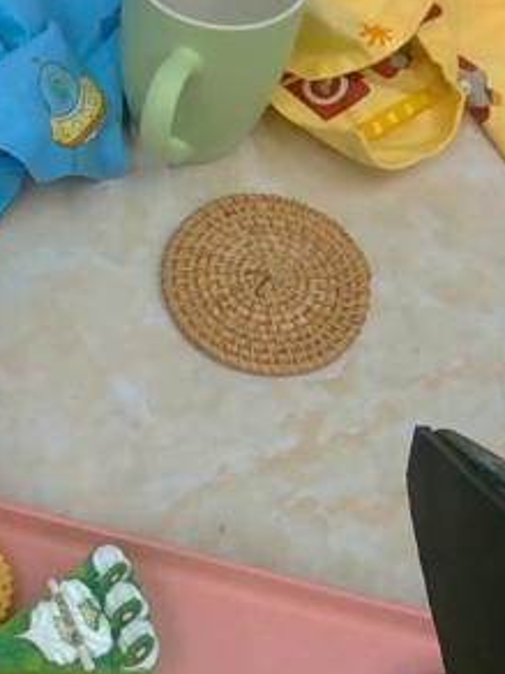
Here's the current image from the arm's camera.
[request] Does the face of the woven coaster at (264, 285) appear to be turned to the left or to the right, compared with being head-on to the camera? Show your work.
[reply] Normal (right, down, forward): (0.20, -0.48, -0.85)
Result: Right
